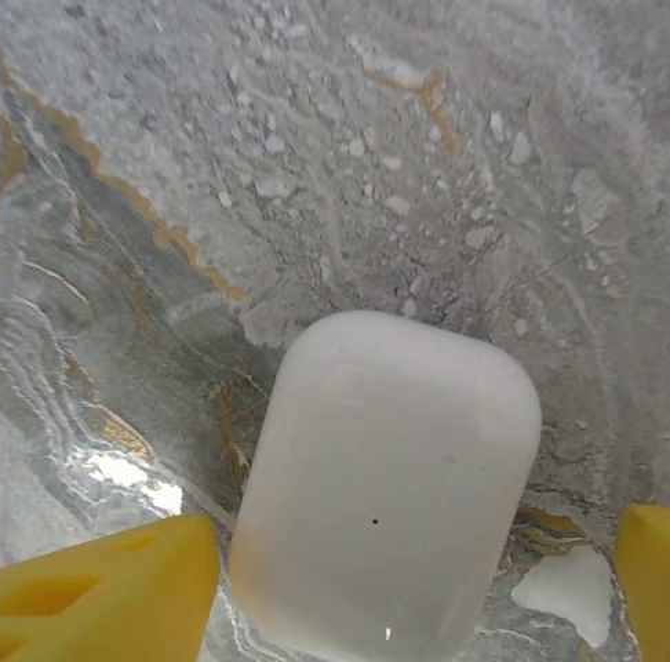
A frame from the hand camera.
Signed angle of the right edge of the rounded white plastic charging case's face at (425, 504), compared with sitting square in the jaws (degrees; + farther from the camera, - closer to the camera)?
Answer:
-1
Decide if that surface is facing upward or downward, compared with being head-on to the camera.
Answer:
Down
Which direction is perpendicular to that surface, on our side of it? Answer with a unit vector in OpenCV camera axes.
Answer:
[-0.16, 0.09, -0.98]
